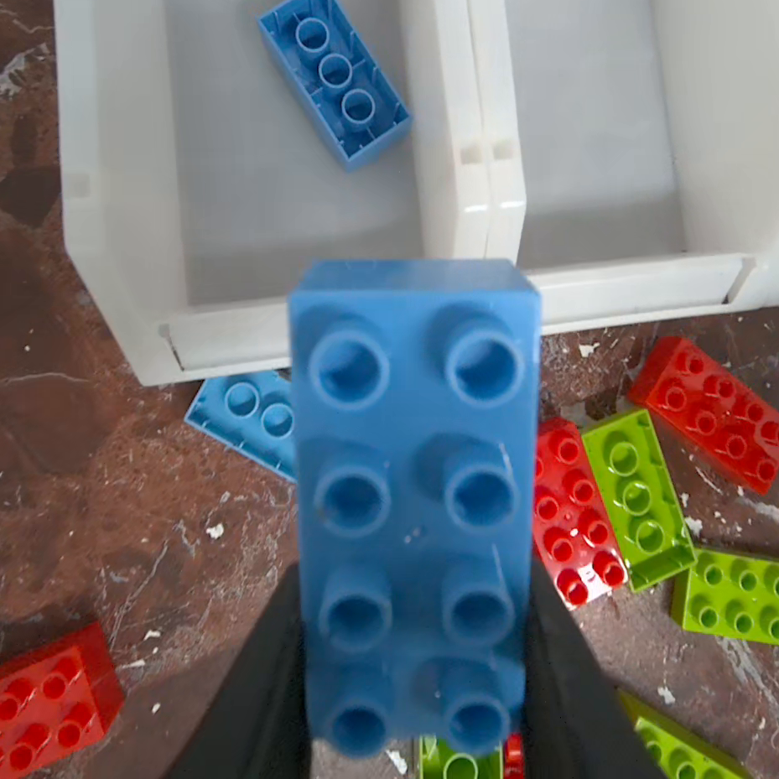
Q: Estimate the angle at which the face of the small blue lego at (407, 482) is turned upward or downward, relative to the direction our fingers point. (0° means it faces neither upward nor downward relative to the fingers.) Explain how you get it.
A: Normal (right, down, forward): (0.03, 0.36, -0.93)
Fingers: (0.03, -0.61, 0.79)
Result: up by 16 degrees
